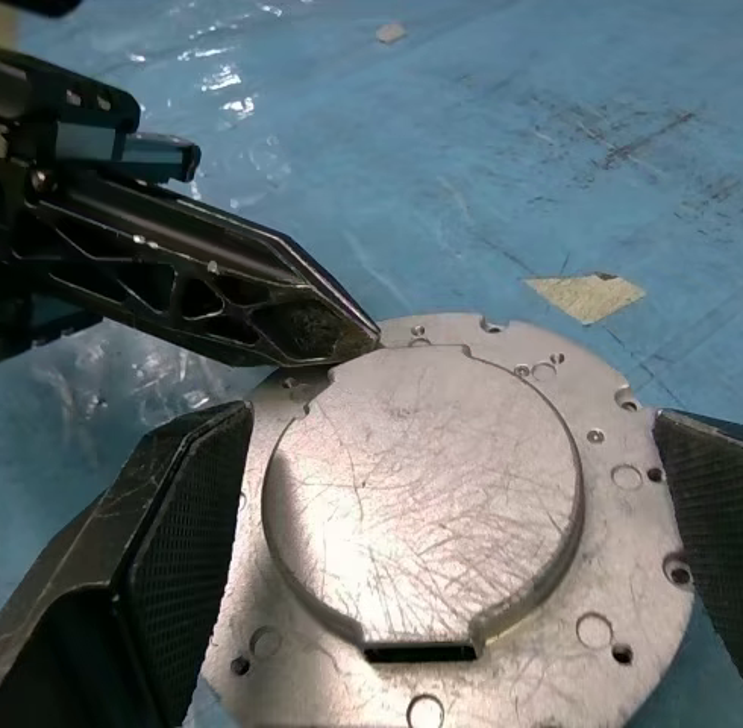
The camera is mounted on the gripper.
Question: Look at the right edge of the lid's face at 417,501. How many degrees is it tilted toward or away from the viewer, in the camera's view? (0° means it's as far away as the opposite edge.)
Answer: Toward by 10°.

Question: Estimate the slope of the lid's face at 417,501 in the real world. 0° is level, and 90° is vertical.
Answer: 3°.

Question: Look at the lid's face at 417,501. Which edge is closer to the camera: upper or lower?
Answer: Lower.

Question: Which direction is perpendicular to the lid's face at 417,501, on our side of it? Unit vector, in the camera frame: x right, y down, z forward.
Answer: x=-0.20, y=-0.67, z=-0.71

